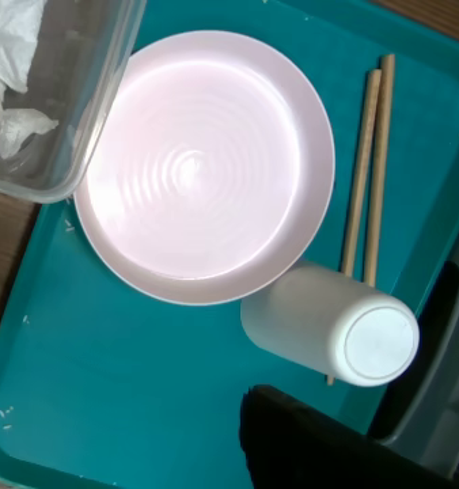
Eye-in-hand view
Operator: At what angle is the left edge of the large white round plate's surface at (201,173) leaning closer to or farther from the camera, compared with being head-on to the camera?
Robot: 26° closer
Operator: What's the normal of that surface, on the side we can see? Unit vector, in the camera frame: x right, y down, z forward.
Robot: [0.48, 0.13, -0.87]
